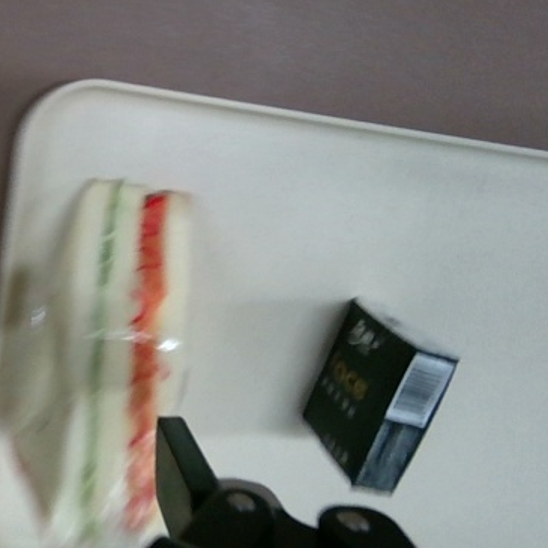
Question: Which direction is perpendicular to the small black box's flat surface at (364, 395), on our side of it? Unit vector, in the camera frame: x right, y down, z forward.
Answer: x=-0.82, y=-0.18, z=-0.54

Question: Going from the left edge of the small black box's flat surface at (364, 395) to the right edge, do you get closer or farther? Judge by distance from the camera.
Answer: Closer

